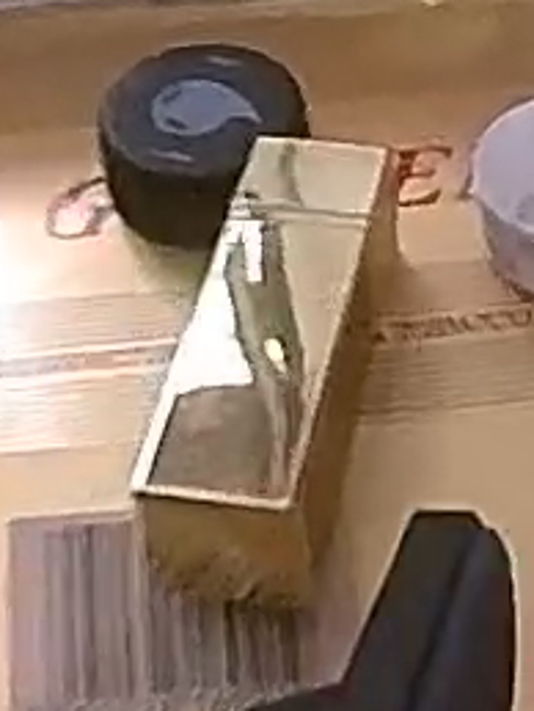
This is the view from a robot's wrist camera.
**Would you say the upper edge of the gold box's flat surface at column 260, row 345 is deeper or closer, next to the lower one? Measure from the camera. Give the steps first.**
Normal (right, down, forward): (-0.04, -0.67, -0.74)
Result: Deeper

